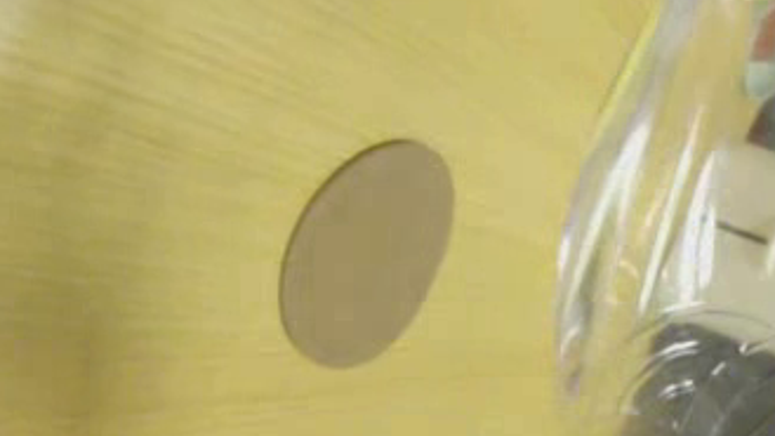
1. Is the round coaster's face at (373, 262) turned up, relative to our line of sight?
No.
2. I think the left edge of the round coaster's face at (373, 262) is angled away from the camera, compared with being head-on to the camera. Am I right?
No.
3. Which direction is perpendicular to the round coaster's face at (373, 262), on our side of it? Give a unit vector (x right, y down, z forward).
x=0.74, y=0.27, z=-0.61
